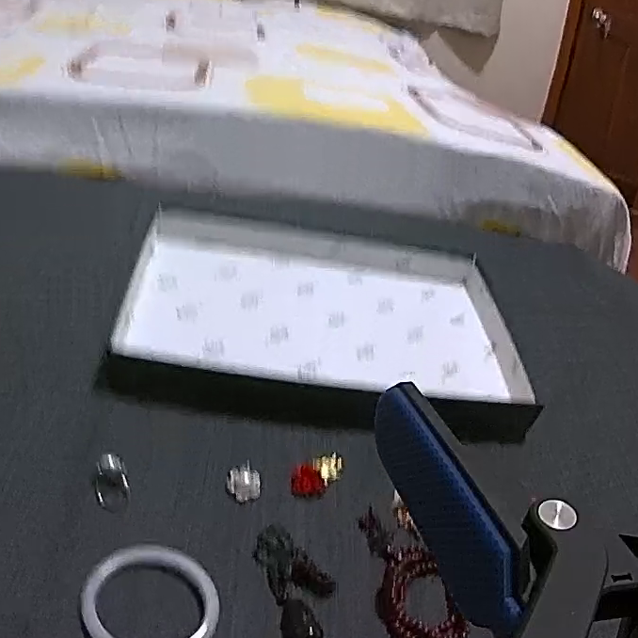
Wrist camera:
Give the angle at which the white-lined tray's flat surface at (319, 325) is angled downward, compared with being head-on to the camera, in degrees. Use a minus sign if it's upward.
-52
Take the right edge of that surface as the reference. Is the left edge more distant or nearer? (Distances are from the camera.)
nearer
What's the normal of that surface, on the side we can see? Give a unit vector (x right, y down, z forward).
[0.24, -0.77, -0.59]
